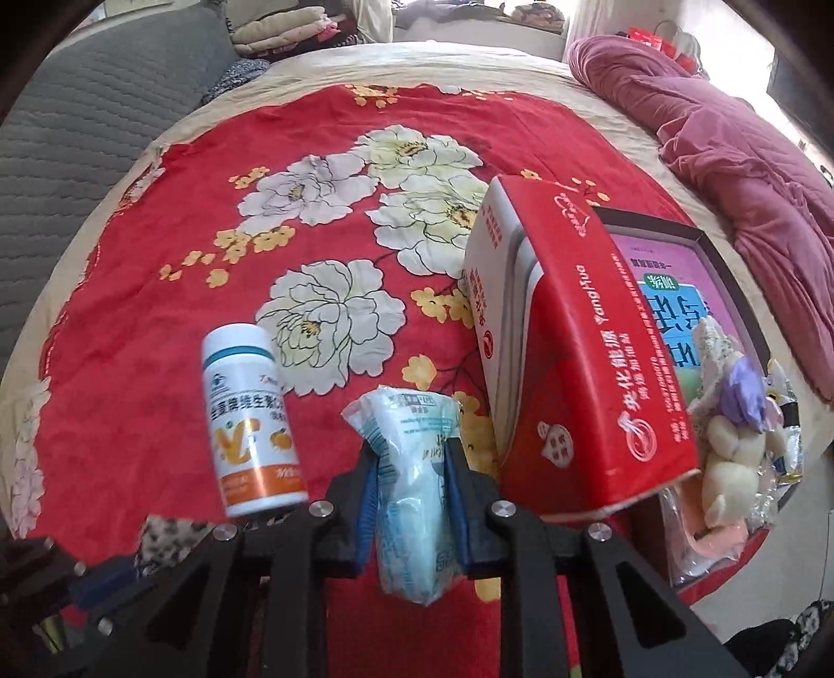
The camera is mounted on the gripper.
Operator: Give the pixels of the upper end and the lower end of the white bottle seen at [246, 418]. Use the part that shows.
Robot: [234, 323] and [268, 511]
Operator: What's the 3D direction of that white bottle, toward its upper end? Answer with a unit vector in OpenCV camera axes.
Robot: [-0.36, -0.83, 0.43]
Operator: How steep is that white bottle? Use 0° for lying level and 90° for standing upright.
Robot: 3 deg
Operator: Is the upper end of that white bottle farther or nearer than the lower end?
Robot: farther
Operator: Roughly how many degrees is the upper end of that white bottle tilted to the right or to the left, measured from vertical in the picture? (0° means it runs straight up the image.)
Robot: 10 deg to the left
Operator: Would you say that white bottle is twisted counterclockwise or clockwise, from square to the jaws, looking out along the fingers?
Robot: counterclockwise
